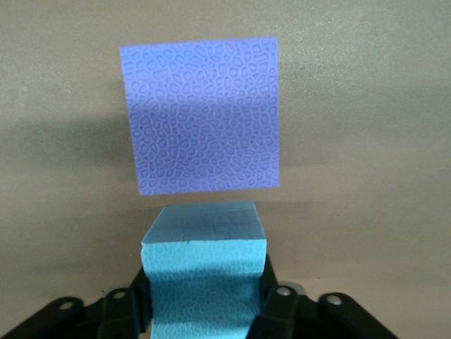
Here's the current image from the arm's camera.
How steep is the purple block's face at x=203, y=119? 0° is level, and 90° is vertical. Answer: 1°
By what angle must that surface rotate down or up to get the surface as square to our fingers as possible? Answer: Turn it 8° up
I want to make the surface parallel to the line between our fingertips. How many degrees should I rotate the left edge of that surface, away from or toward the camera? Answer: Turn it 2° toward the camera
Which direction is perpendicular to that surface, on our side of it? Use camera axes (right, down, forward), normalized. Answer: [-0.02, 0.24, -0.97]
